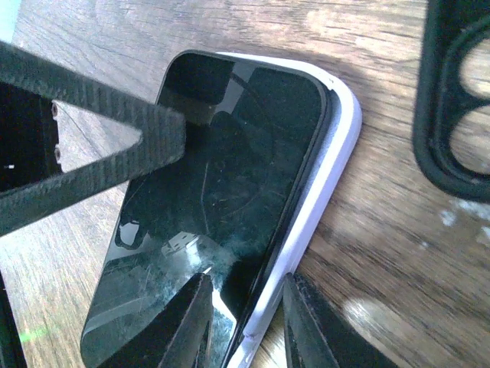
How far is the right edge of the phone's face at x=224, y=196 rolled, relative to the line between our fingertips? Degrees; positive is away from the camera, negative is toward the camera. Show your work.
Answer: Normal (right, down, forward): x=-0.59, y=-0.08, z=-0.80
Line between the fingertips: x=1.00, y=0.00, z=-0.01
Result: -36
